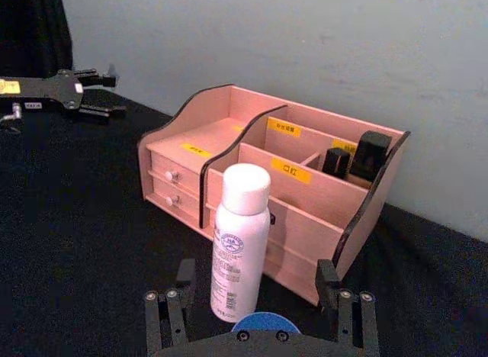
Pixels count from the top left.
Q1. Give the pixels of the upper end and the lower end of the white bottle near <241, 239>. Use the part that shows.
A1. <247, 163> and <234, 322>

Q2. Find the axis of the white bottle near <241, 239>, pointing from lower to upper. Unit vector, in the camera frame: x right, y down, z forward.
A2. [0.07, -0.88, -0.46]

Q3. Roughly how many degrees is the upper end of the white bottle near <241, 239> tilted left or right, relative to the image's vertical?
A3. right by 5°

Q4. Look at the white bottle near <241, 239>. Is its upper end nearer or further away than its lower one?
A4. nearer

